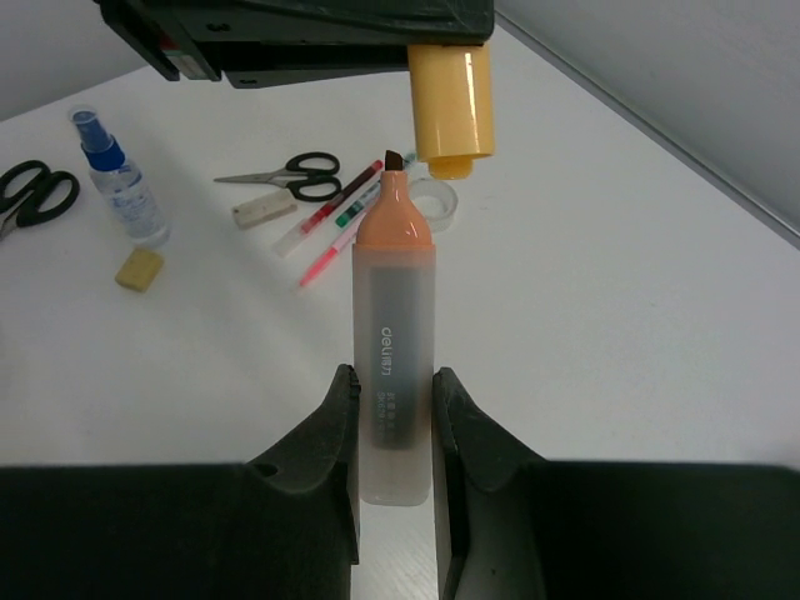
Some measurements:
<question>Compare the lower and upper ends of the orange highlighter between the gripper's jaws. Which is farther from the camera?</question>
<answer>lower</answer>
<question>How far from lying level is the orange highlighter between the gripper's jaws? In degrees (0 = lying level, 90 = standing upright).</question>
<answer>40 degrees</answer>
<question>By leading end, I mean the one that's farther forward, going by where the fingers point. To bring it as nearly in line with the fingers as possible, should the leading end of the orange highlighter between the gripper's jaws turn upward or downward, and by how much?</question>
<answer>turn it 54 degrees down</answer>
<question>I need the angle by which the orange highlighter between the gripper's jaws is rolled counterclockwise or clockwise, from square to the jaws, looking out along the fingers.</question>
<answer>0 degrees</answer>
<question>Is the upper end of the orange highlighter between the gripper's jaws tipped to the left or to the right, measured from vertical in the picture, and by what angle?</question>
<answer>1 degree left</answer>
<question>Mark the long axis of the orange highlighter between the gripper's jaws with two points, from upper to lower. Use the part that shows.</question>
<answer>393,151 and 398,505</answer>
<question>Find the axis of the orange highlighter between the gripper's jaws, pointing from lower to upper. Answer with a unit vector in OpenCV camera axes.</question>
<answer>[-0.01, -0.98, -0.20]</answer>
